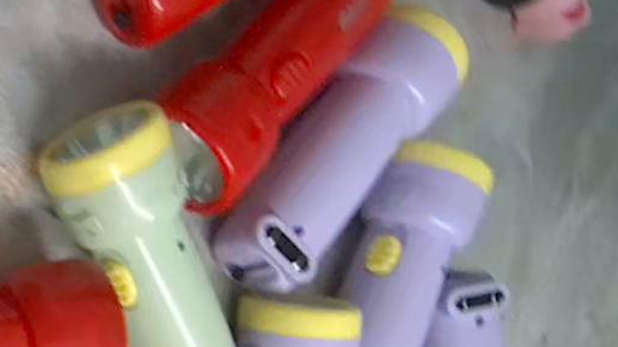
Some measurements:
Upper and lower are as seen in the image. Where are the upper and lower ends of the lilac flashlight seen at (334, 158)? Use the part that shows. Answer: (437, 16) and (243, 285)
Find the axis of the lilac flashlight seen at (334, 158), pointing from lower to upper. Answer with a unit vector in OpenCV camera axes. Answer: [0.52, -0.73, 0.45]
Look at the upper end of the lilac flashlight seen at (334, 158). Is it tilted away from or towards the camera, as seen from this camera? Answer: Away.
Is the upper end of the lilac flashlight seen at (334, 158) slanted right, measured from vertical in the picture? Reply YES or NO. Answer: YES
